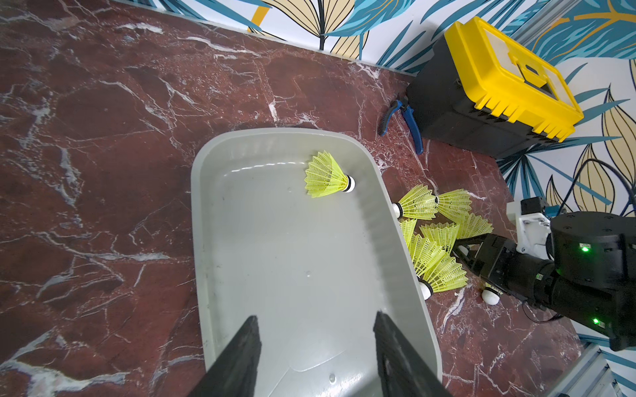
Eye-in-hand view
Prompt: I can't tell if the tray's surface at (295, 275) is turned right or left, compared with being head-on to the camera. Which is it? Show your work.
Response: Normal (right, down, forward): x=0.40, y=-0.35, z=-0.85
Result: Right

